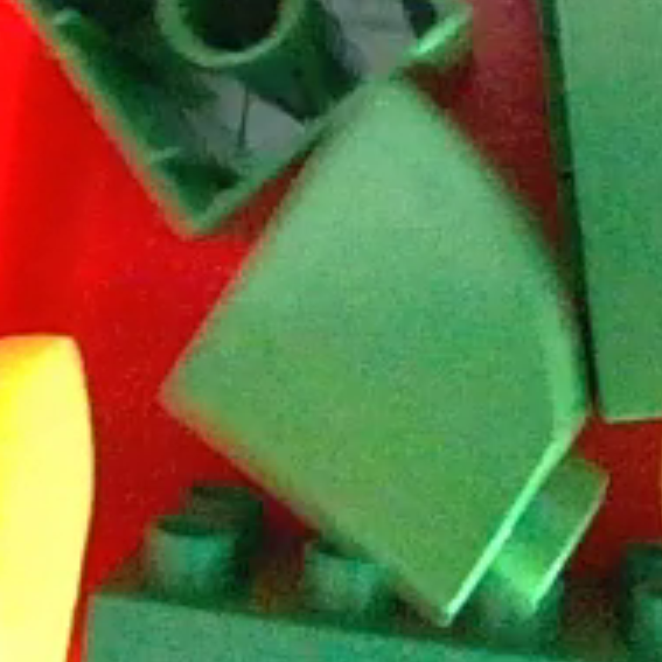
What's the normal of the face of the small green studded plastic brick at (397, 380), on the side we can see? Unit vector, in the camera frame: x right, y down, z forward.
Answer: [0.00, 0.12, -0.99]
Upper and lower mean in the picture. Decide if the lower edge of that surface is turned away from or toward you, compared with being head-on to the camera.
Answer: away
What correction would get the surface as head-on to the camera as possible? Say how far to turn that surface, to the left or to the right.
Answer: turn it 3° left
